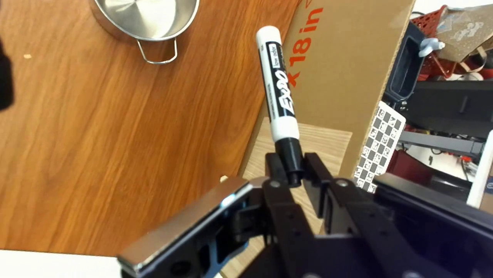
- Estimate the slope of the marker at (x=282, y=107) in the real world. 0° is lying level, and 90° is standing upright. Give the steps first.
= Ends: lower (x=296, y=185); upper (x=266, y=26)
Axis, upper to lower (right, down, forward): (0.13, 0.93, -0.35)
Up: (0.47, 0.17, -0.87)
Result: 31°
